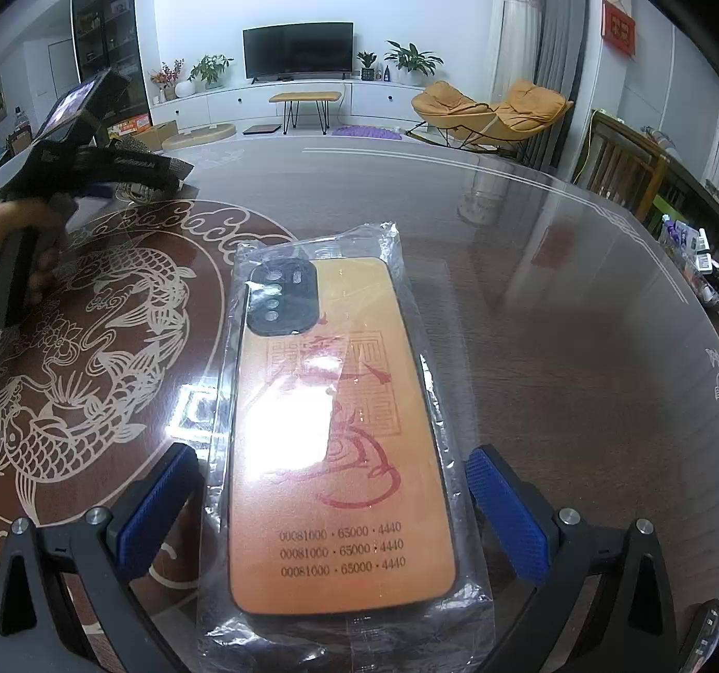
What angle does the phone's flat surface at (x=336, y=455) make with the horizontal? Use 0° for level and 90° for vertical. 2°
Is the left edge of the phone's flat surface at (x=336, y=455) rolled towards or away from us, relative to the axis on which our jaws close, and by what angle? Away by 2°
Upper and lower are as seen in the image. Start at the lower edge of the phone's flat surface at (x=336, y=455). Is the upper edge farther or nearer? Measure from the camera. Farther
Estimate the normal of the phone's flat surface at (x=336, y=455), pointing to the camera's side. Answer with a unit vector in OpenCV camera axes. (0.04, -0.63, -0.77)
